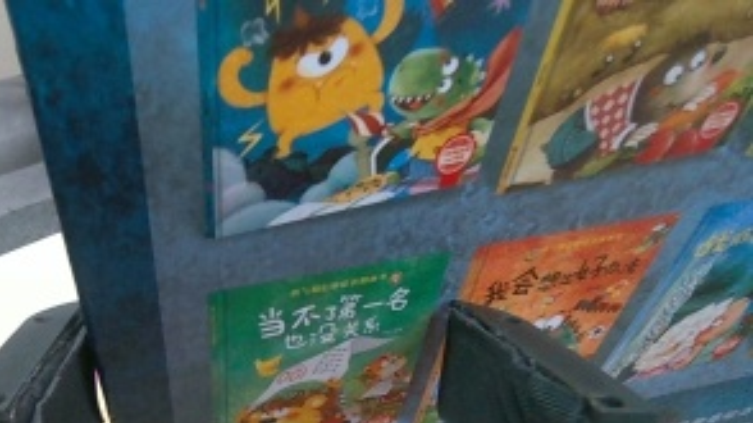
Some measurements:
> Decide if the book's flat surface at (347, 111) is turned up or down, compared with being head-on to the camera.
down
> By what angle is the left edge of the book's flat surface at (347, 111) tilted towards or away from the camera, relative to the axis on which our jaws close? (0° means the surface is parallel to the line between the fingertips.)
towards by 12°
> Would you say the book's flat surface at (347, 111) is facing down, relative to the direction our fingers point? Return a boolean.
true
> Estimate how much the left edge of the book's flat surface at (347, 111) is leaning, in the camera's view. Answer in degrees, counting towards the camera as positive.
25
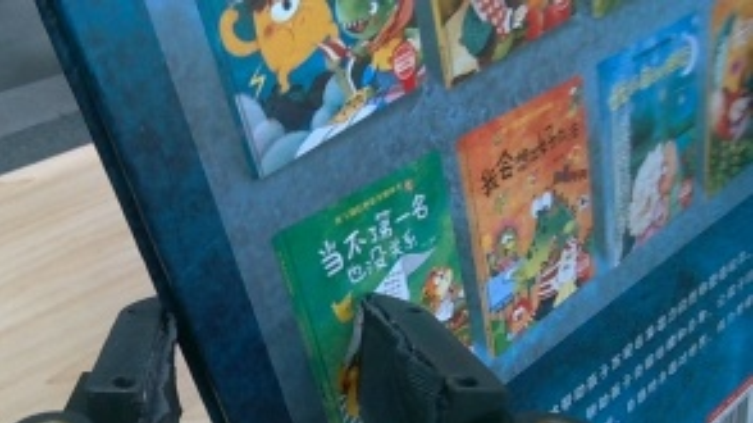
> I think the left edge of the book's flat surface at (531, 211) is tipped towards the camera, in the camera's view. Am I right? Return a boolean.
true
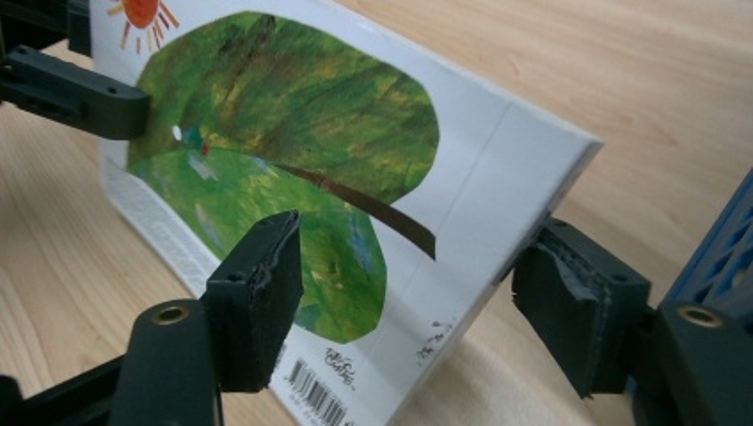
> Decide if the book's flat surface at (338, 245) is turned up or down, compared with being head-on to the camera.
down
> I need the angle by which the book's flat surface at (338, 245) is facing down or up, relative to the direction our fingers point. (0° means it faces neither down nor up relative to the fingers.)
up by 1°
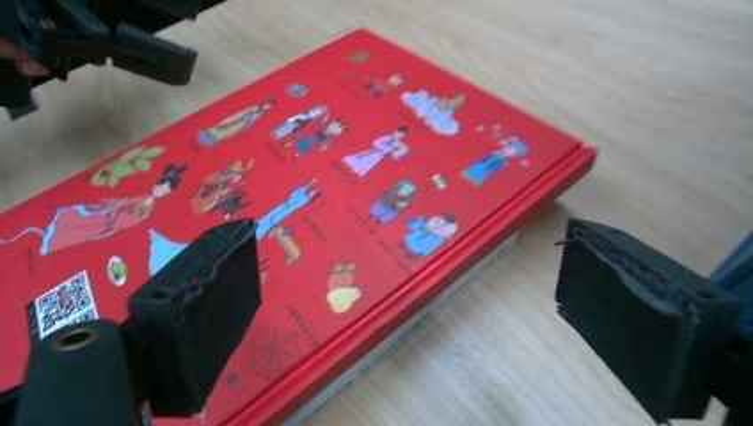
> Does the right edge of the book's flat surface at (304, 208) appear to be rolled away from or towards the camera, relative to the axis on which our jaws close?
towards
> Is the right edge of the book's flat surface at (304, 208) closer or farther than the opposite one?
closer
